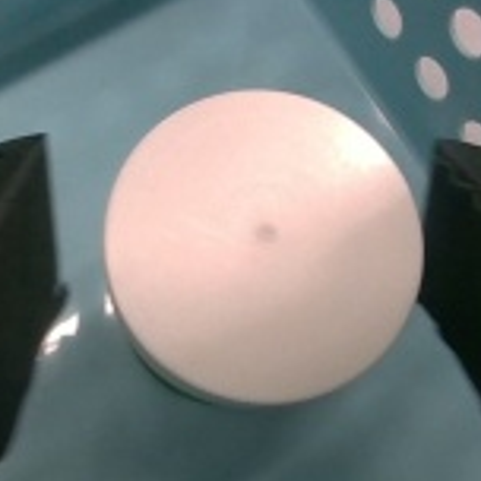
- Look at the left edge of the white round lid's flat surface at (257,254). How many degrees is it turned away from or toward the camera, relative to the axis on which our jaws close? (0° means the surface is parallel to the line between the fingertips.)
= 0°
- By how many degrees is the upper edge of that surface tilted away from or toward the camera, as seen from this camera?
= 12° away from the camera
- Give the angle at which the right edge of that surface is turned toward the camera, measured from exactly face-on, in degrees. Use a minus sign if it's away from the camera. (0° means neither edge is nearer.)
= -6
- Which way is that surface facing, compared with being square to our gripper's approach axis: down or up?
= up
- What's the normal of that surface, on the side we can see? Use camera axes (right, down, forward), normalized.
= (0.07, -0.22, -0.97)
